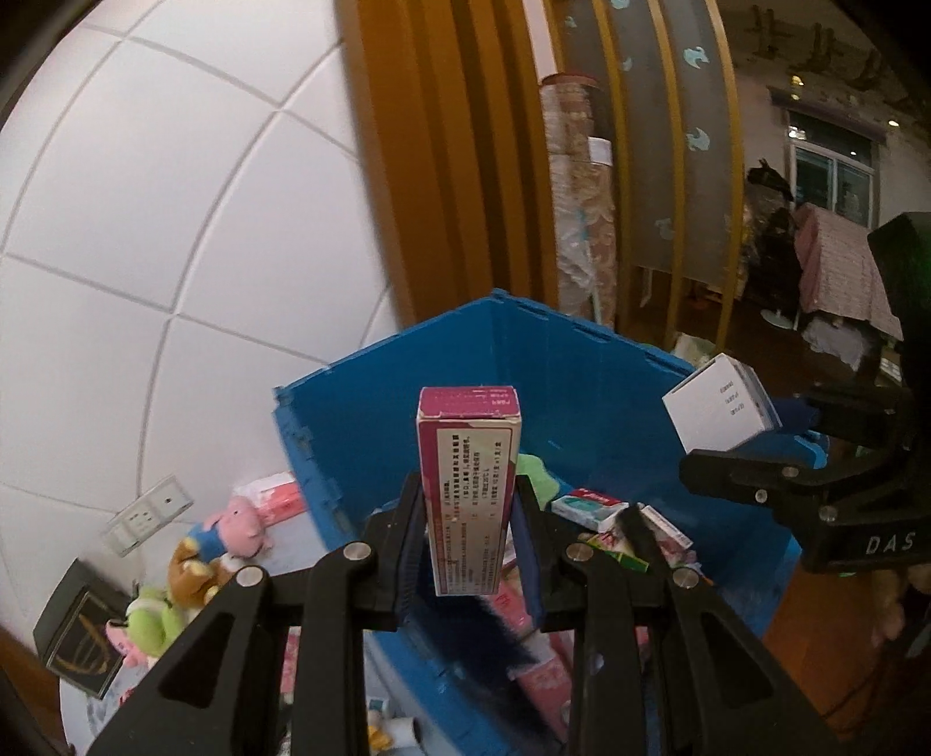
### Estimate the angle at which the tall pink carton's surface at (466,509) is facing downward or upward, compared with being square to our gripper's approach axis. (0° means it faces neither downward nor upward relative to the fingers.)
downward by 8°

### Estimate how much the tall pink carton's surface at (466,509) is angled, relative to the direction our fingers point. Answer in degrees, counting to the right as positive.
1

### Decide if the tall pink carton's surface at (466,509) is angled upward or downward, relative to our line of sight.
downward

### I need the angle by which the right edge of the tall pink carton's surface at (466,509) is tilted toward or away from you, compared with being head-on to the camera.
away from me by 2°

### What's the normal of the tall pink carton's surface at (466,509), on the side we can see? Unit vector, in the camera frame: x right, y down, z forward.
(0.03, 0.36, -0.93)

